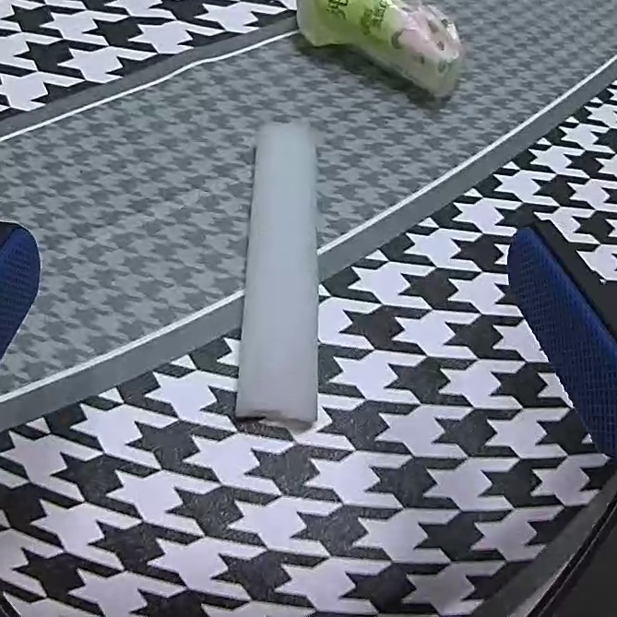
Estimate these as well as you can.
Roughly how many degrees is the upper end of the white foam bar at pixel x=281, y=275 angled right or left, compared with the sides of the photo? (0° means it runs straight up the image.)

2 deg right.

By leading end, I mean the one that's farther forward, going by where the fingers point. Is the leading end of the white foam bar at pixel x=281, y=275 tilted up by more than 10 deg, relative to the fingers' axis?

Yes.

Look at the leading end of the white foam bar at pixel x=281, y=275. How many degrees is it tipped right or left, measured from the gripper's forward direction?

3 deg right.

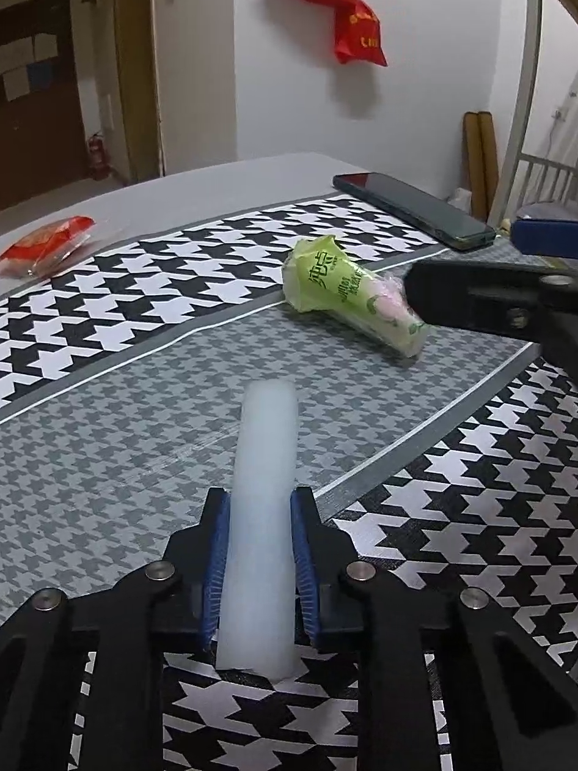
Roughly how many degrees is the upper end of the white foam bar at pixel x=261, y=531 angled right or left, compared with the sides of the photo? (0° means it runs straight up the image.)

3 deg right.

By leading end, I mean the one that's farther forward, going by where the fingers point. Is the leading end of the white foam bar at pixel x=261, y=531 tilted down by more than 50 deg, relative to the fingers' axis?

No.

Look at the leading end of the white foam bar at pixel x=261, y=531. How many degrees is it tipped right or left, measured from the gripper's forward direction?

4 deg right.

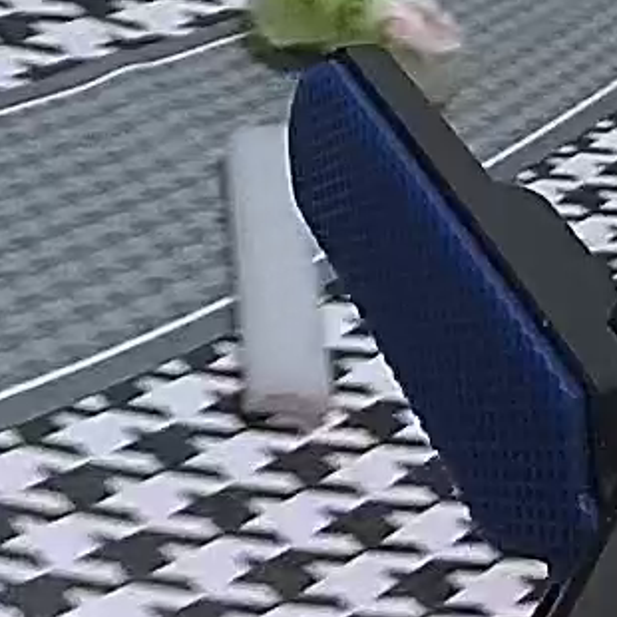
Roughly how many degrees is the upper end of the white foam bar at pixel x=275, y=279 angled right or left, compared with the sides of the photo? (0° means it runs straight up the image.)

9 deg left.

